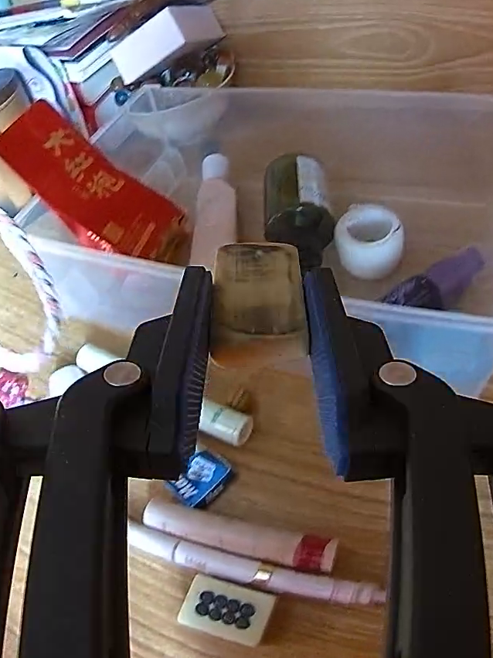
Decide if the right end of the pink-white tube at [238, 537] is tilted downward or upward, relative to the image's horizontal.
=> Downward.
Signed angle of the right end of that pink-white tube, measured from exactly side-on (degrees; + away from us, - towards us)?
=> -18
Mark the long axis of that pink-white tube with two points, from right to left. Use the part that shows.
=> [335, 557] and [144, 508]
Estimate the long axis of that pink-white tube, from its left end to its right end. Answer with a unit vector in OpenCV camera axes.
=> x=0.92, y=0.12, z=-0.36
